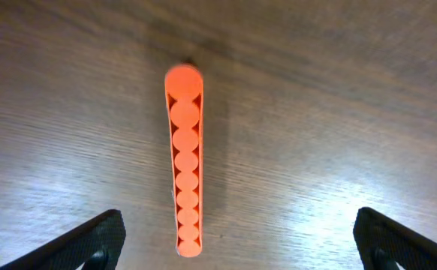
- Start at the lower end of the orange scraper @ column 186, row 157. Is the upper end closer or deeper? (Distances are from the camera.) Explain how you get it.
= Ends: upper column 183, row 64; lower column 190, row 257
Axis, lower to upper (right, down, forward): (0.01, -0.94, -0.34)
Result: closer
